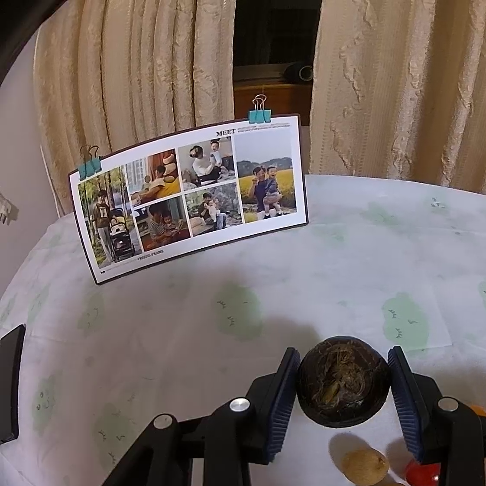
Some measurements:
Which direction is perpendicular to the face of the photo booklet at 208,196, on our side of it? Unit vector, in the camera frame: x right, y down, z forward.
[0.14, 0.27, -0.95]

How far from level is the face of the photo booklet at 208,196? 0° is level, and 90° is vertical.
72°

